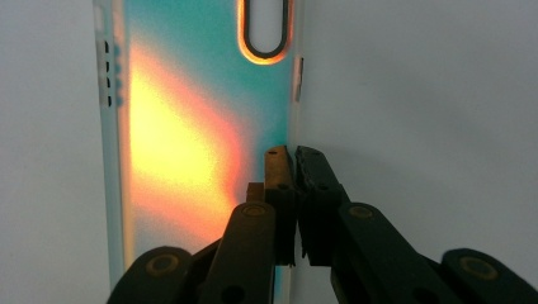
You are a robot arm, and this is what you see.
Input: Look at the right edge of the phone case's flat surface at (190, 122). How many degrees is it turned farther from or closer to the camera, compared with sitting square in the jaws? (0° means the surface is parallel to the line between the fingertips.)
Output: 3° closer
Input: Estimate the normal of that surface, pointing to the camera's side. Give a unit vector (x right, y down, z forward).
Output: [-0.05, 0.15, -0.99]
